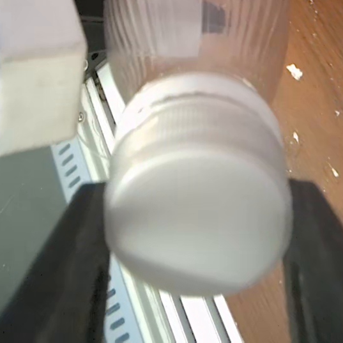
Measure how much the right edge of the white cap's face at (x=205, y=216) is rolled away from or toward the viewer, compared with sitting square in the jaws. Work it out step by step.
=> Normal (right, down, forward): (-0.04, 0.60, -0.80)
Line between the fingertips: (1.00, 0.01, -0.02)
Result: Toward the viewer by 1 degree.
